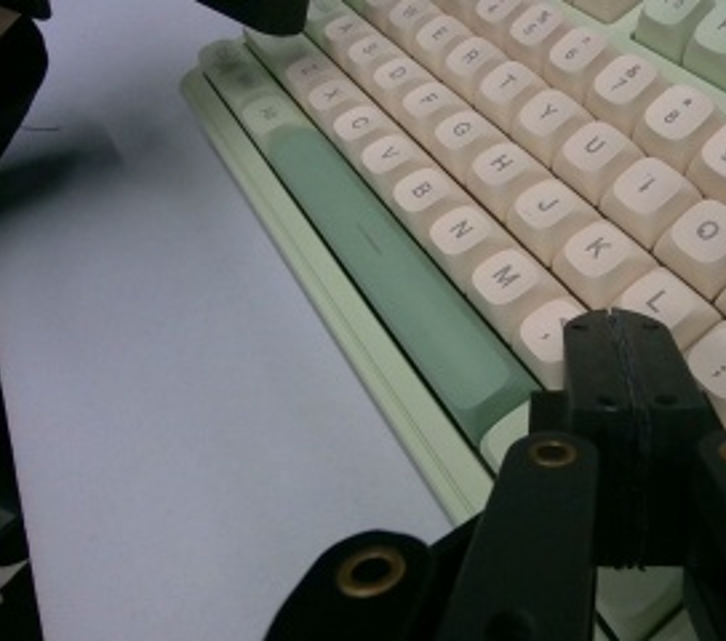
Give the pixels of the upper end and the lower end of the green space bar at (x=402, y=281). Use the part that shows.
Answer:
(x=283, y=127) and (x=508, y=418)
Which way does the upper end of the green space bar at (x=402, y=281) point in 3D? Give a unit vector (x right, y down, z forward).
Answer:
(-0.41, -0.63, 0.66)
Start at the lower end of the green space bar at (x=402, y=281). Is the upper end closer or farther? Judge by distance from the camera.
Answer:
farther
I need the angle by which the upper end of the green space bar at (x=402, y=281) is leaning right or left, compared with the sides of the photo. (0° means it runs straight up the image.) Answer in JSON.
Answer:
{"direction": "left", "degrees": 38}
